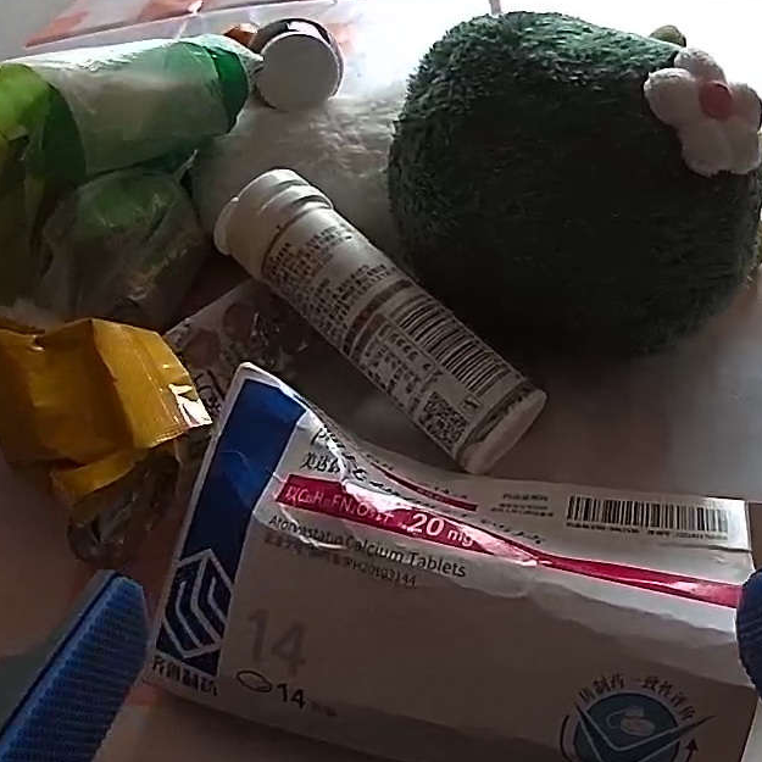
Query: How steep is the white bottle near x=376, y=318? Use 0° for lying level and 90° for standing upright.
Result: 15°.
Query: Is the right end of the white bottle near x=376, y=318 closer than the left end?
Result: Yep.
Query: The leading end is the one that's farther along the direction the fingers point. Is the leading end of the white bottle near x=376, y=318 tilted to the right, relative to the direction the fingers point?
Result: Nope.
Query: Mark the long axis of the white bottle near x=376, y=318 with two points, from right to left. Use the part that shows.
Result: x=515, y=445 and x=237, y=191
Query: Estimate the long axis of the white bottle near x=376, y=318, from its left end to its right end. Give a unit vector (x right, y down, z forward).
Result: (0.69, 0.65, -0.33)
